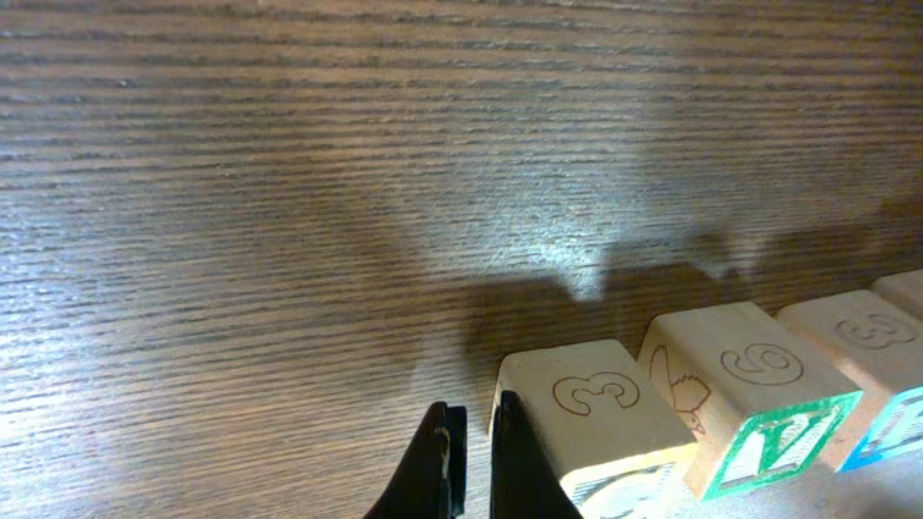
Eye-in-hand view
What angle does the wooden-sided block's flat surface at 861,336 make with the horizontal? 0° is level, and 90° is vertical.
90 degrees

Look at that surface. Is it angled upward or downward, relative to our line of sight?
up

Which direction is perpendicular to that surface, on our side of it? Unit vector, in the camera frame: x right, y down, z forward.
(-0.04, -0.83, -0.56)

